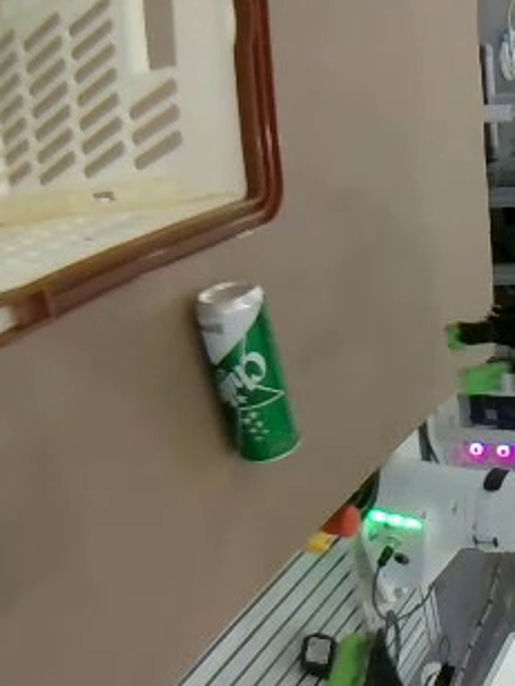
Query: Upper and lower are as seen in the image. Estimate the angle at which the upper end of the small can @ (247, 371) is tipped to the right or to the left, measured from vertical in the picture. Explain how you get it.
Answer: Ends: upper (220, 283); lower (277, 458)
Result: 18 degrees to the left
